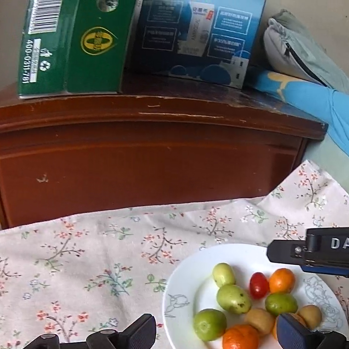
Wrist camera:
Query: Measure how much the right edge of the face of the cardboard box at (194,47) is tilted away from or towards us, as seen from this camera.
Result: Towards by 7 degrees.
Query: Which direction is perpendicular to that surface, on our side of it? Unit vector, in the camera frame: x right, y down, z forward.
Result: (-0.17, 0.41, -0.90)
